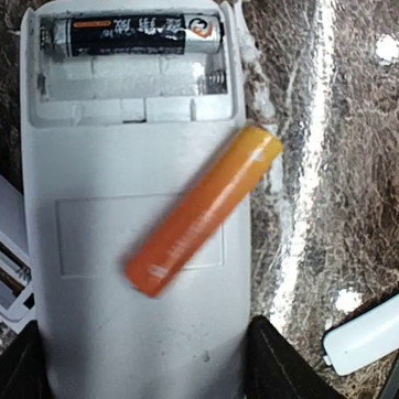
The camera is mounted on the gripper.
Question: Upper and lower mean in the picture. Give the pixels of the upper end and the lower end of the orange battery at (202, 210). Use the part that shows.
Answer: (265, 129) and (136, 287)

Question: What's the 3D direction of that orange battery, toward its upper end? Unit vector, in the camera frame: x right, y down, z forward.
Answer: (0.63, -0.78, -0.03)

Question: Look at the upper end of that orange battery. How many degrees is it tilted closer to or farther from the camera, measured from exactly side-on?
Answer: closer by 3 degrees

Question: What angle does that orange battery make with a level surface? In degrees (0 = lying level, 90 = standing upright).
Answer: 7 degrees

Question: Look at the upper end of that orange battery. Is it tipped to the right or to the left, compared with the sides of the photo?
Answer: right

